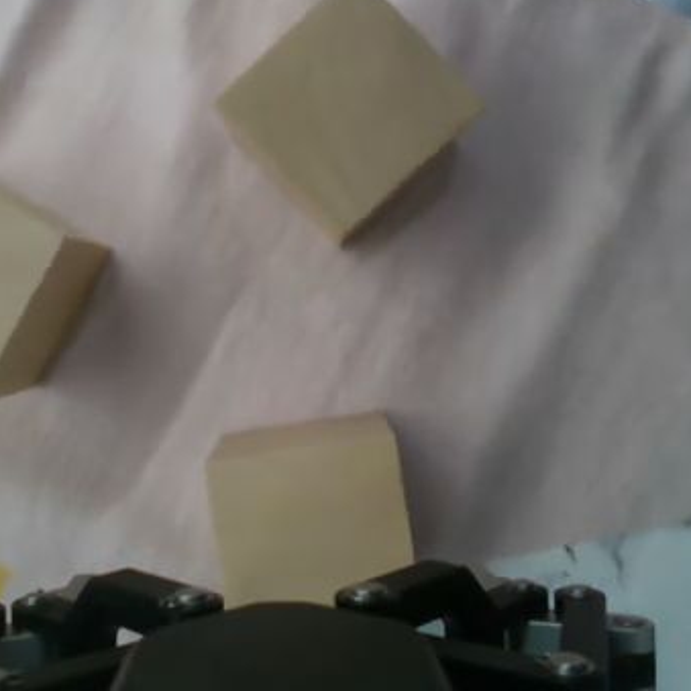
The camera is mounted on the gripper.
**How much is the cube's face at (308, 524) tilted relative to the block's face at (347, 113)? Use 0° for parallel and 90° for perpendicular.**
1°.

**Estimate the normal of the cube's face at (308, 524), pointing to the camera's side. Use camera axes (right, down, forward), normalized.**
(0.01, 0.03, -1.00)

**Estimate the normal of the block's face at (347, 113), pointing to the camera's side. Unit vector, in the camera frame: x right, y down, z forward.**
(0.02, 0.05, -1.00)

